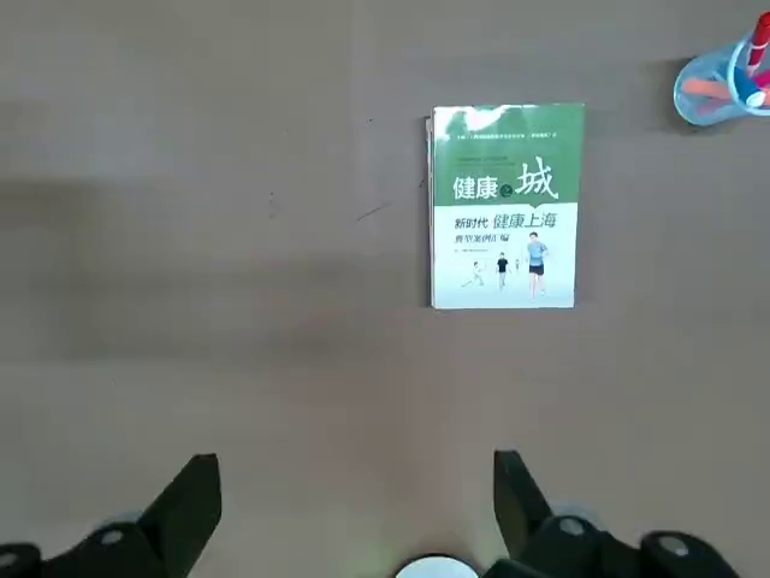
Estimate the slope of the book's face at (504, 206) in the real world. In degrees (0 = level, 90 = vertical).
1 degree

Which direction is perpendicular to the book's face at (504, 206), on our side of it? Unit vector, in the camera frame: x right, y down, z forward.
[-0.02, 0.22, -0.98]

